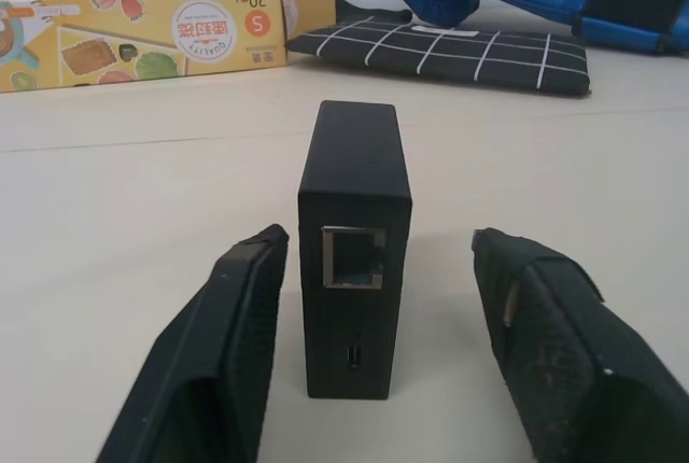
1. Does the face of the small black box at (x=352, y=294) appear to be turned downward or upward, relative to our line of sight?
down
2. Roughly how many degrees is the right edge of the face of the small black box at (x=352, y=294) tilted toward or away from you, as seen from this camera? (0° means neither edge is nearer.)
toward by 1 degree
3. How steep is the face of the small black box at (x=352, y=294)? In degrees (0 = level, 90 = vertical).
85 degrees
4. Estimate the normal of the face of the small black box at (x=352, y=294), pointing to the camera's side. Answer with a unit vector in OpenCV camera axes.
[-0.03, 0.52, -0.85]
